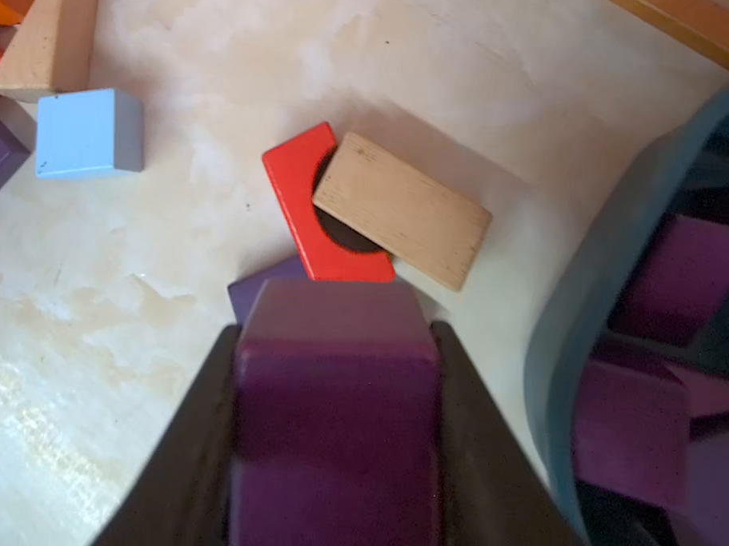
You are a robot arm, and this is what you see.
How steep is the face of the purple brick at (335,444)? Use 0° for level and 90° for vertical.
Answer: 14°
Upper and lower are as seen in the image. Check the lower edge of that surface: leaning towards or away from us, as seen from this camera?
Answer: away from us
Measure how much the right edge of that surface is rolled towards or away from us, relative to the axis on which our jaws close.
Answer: 1° towards us
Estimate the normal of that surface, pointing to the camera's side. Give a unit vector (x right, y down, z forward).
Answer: (0.04, 0.32, -0.95)
